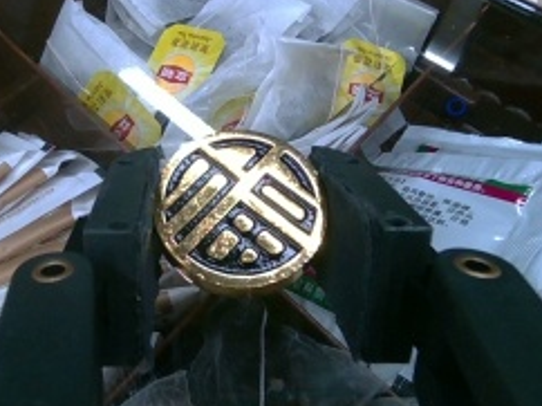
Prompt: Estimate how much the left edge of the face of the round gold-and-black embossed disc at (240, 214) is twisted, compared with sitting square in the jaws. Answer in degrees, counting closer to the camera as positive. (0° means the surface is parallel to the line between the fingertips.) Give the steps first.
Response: Normal (right, down, forward): [0.04, -0.48, -0.87]
Line between the fingertips: [0.99, 0.00, 0.17]
Result: -6

